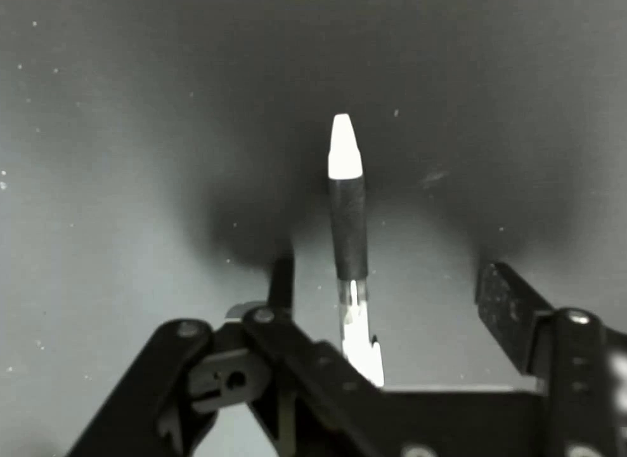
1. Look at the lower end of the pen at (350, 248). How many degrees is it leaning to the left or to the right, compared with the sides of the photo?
To the right by 4°.
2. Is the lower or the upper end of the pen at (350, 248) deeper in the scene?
The lower end.
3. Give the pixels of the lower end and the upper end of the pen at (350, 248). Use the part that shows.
(359, 387) and (341, 113)
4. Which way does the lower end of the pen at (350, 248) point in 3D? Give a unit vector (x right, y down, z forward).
x=0.09, y=0.95, z=0.31
